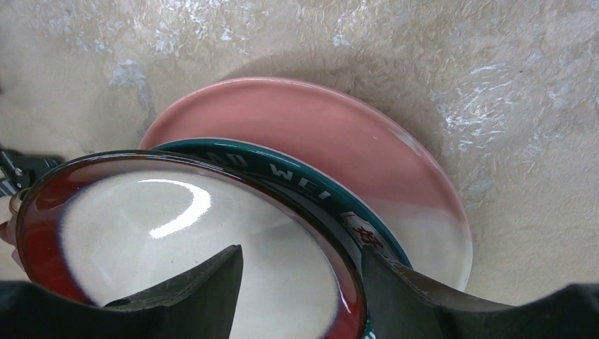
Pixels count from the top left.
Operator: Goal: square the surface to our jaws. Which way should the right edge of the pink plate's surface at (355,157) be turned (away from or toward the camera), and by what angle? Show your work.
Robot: Normal (right, down, forward): (-0.25, 0.48, -0.84)
Line between the fingertips: (1.00, 0.00, 0.00)
Result: turn it away from the camera by 14 deg
